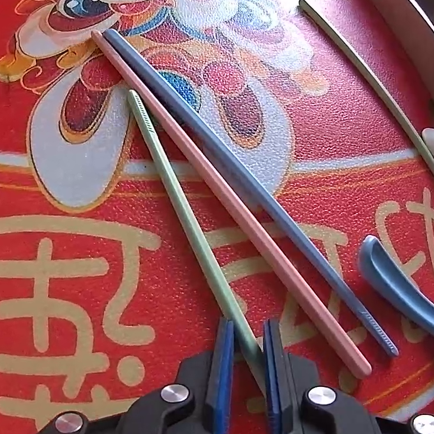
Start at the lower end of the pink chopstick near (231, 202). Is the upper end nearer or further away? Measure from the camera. Further away.
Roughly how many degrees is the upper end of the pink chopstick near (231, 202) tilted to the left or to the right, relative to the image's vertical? 38 deg left.
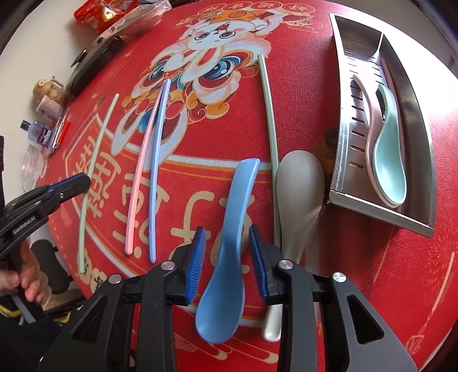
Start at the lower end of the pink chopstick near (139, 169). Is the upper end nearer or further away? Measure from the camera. Further away.
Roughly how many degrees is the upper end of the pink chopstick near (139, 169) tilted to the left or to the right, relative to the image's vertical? 11 deg right.
